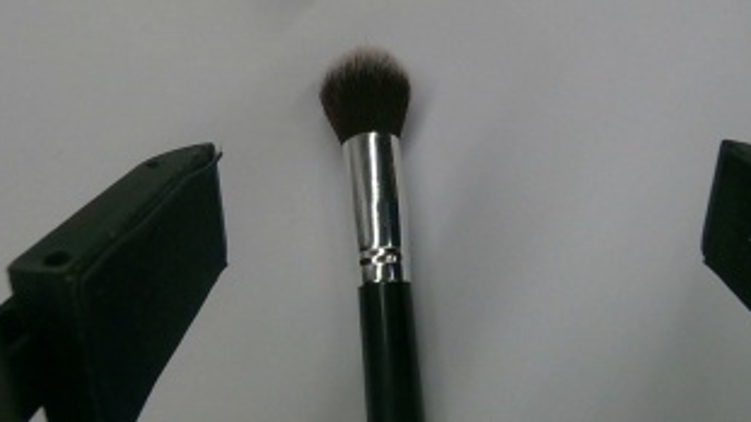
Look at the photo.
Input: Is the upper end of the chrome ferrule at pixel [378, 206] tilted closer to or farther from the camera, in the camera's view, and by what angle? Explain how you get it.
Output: Ends: upper [370, 132]; lower [387, 283]
Axis, lower to upper (right, down, forward): (-0.11, -0.96, 0.25)
Result: 15° farther
